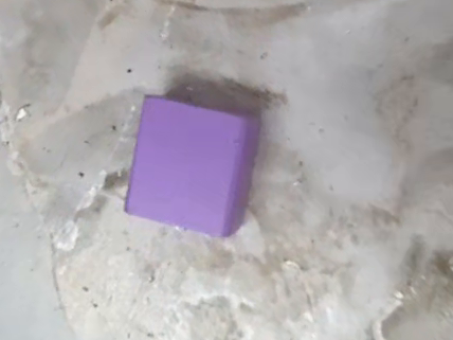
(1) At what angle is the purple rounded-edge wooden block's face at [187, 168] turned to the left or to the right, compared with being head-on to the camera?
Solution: 18° left.
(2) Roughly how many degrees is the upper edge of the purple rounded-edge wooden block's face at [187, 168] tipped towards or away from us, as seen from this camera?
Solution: 4° towards.
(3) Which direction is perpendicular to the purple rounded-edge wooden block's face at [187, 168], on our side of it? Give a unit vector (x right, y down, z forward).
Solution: [-0.26, 0.07, -0.96]
